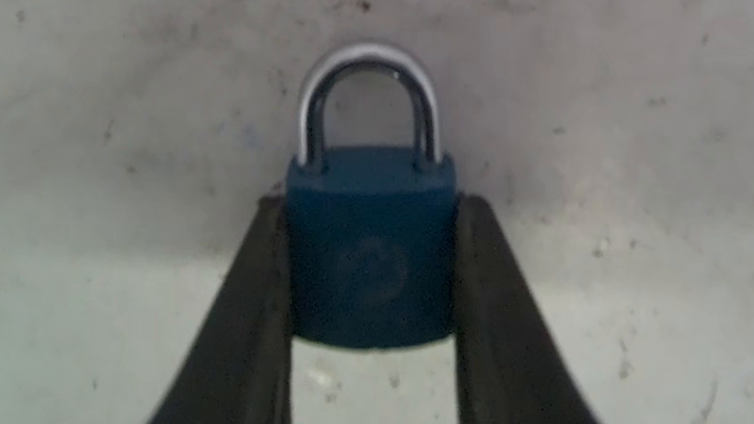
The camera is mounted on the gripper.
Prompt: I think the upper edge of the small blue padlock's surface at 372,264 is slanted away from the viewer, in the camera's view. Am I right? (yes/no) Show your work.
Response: Normal (right, down, forward): [0.00, 0.49, -0.87]
Result: No.

